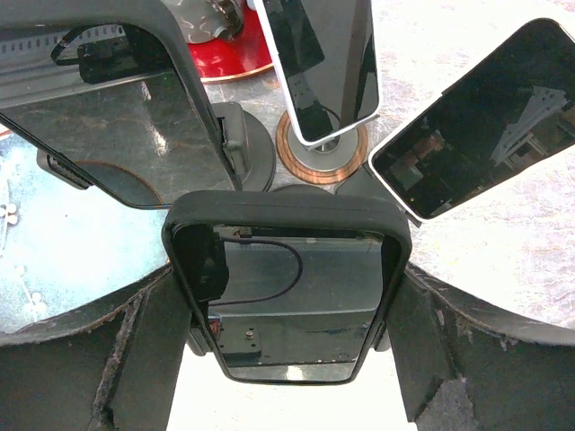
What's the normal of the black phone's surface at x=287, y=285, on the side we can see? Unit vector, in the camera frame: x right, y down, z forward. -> x=-0.03, y=0.74, z=-0.67
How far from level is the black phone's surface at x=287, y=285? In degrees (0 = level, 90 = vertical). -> 53 degrees
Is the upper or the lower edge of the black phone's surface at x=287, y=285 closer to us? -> Upper
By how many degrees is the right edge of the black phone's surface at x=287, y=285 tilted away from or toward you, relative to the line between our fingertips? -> 1 degree toward
